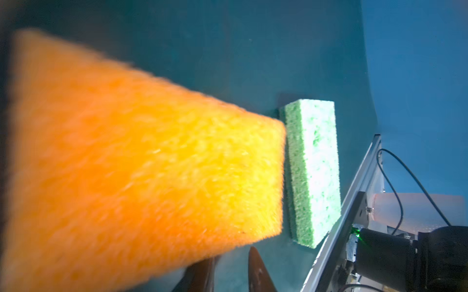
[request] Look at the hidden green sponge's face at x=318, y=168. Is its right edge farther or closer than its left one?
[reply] farther
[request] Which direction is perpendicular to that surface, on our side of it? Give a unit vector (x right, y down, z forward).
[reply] (0.63, -0.05, -0.77)
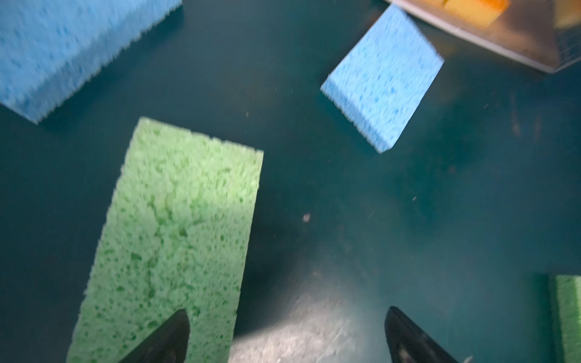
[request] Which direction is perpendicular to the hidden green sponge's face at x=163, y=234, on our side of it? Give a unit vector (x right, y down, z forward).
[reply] (0.31, -0.23, -0.92)
